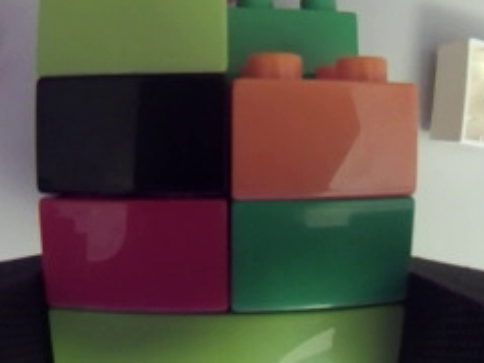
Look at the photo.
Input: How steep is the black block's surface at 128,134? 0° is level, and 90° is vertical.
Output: 3°
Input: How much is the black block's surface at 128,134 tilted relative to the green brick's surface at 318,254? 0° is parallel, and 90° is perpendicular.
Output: 2°
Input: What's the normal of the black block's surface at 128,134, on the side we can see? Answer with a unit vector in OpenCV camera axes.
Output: (0.08, 0.11, -0.99)
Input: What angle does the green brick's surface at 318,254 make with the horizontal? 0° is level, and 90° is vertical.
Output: 2°
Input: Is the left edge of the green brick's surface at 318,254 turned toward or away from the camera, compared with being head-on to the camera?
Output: Toward
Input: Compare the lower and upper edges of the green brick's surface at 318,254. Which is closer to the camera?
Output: Upper
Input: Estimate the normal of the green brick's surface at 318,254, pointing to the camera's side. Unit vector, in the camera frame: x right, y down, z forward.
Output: (0.09, 0.14, -0.99)
